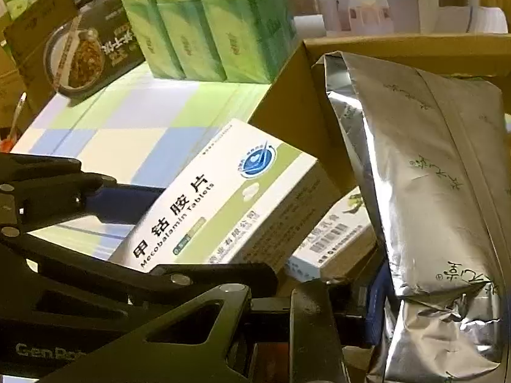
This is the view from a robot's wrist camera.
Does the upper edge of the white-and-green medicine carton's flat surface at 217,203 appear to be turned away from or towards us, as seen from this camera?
Away from us
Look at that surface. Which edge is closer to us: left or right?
The right edge
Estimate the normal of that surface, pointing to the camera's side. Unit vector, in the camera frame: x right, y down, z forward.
[-0.52, -0.58, -0.63]
